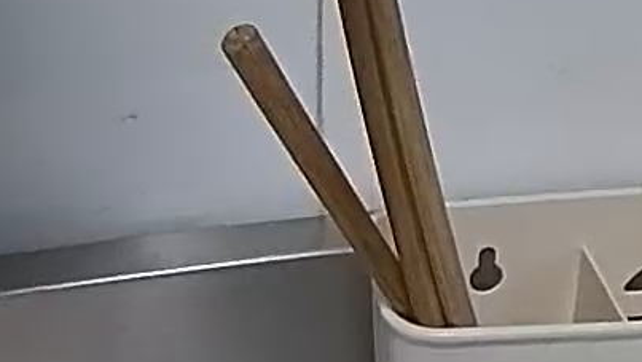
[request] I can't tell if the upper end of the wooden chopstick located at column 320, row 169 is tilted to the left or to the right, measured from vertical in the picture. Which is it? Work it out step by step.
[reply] Ends: upper column 232, row 28; lower column 412, row 308
Result: to the left
